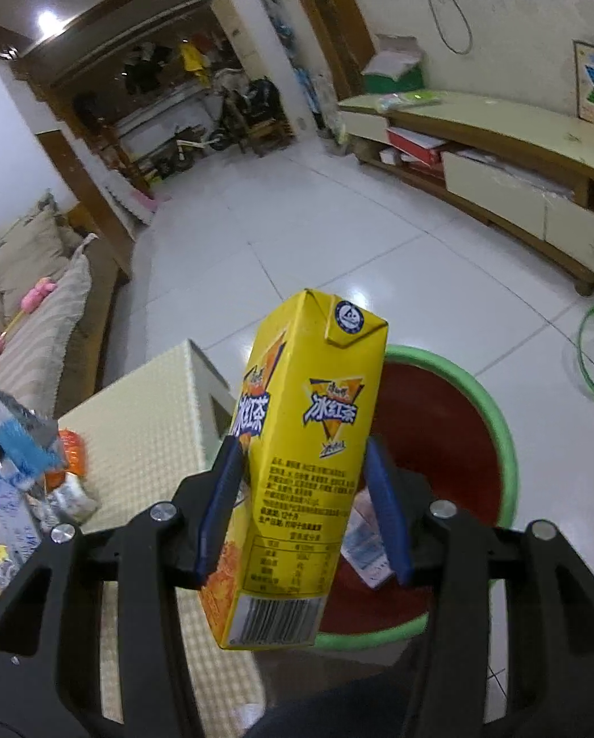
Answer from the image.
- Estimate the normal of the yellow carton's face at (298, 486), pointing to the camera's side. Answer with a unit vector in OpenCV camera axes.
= (0.27, -0.16, -0.95)
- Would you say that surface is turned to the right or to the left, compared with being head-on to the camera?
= right
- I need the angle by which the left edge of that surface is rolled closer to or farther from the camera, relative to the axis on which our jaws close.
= closer by 17°
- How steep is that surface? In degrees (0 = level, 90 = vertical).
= 47°
